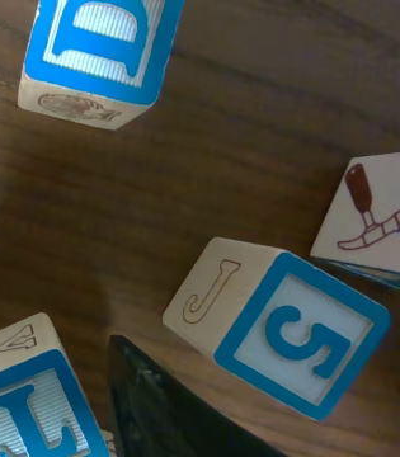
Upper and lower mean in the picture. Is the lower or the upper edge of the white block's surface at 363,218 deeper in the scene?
The upper edge.
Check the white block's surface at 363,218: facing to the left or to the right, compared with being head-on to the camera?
To the left.
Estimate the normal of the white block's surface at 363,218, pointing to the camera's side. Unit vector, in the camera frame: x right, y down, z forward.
x=-0.85, y=-0.33, z=-0.41
